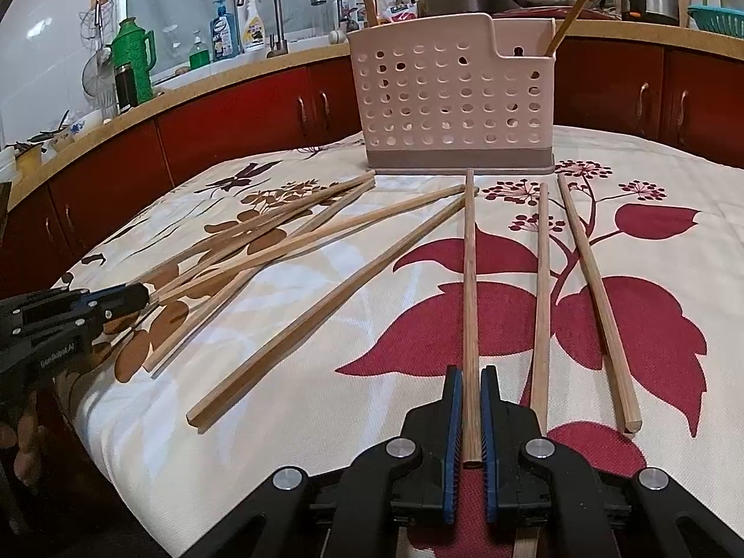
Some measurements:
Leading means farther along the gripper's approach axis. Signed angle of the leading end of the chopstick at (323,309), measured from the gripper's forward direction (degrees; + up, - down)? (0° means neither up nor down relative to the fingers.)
24
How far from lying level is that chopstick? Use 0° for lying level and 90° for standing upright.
0 degrees
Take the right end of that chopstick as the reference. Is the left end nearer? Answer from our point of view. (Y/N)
Y
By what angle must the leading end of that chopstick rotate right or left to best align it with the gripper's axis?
turn it left by 31 degrees
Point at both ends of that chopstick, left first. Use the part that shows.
(192,427) and (464,199)
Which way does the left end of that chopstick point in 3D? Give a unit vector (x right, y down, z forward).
x=-0.66, y=0.53, z=-0.54
